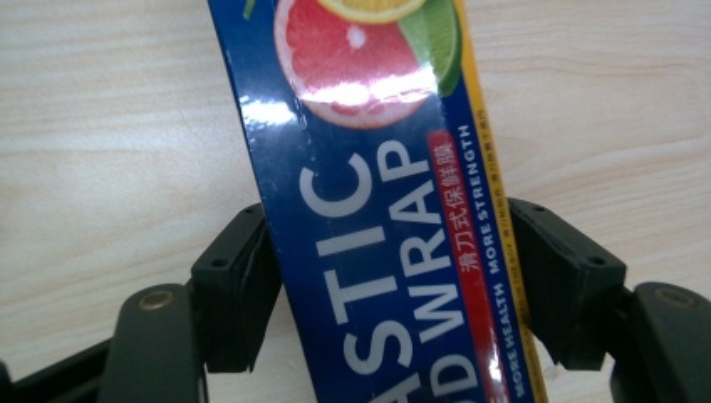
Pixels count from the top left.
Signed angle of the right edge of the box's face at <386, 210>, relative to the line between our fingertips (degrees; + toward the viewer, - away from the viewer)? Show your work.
Normal (right, down, forward): (0.02, 0.04, -1.00)
Line between the fingertips: (1.00, 0.00, 0.00)
Result: -1
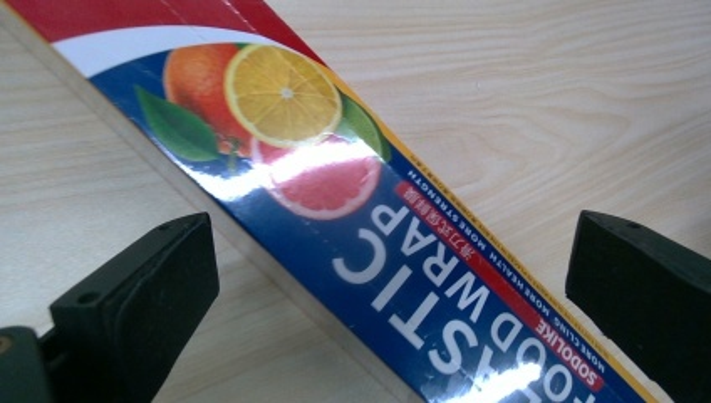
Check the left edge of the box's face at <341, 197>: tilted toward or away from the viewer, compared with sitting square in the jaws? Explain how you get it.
Normal (right, down, forward): (0.28, -0.20, -0.94)
Line between the fingertips: (1.00, 0.00, 0.00)
Result: toward the viewer
